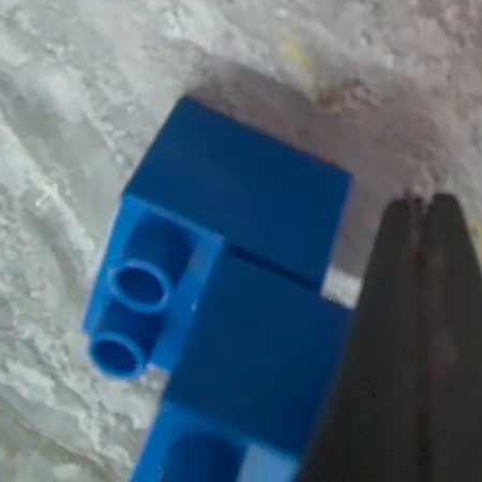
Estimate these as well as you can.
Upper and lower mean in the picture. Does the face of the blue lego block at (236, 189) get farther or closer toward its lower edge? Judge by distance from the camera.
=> closer
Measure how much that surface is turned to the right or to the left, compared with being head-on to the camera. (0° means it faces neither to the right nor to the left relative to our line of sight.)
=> 15° right
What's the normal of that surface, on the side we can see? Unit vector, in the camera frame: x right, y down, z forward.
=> [0.22, -0.50, -0.84]
